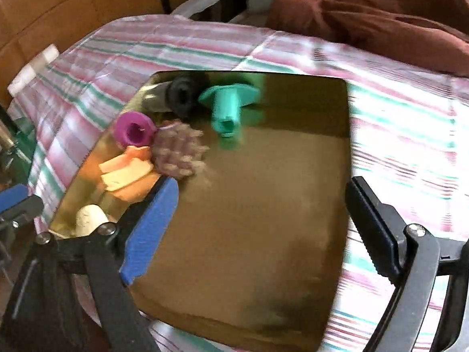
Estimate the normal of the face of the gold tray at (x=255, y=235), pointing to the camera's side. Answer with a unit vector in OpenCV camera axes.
x=-0.21, y=-0.51, z=-0.84
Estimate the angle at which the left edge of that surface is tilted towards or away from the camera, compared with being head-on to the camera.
away by 9°
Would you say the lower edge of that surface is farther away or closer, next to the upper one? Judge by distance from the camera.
closer
